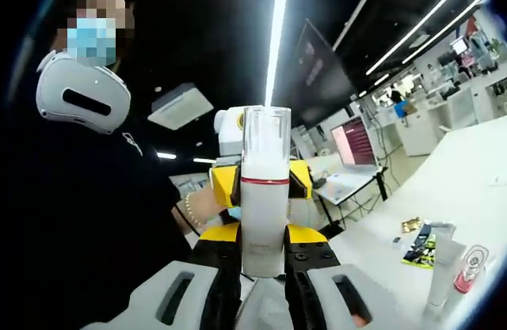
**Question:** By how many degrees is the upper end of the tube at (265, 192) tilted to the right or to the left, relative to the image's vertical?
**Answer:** right by 1°

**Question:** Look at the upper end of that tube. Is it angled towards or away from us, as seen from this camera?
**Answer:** towards

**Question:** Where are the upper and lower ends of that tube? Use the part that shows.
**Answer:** (267, 107) and (263, 277)

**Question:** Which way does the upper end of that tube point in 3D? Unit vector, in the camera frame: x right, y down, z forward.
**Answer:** (0.02, -0.99, -0.10)

